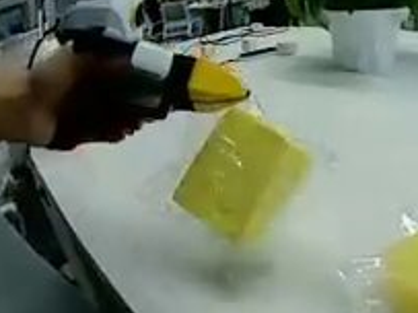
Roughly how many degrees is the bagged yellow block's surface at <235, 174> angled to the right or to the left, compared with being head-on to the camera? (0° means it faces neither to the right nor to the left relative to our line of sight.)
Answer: Left by 17°.
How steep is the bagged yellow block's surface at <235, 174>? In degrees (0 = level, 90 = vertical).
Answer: 57°.
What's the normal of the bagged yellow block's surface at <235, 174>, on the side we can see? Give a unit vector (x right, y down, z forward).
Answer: [-0.36, -0.15, -0.92]
